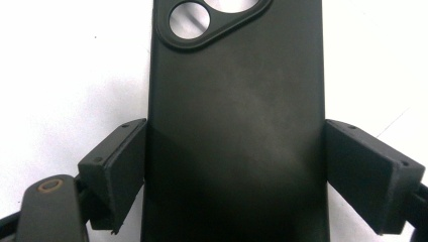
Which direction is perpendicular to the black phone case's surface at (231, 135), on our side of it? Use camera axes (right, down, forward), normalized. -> [-0.02, -0.05, -1.00]
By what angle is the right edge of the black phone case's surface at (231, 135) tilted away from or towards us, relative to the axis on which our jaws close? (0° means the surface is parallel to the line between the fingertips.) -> towards by 1 degree
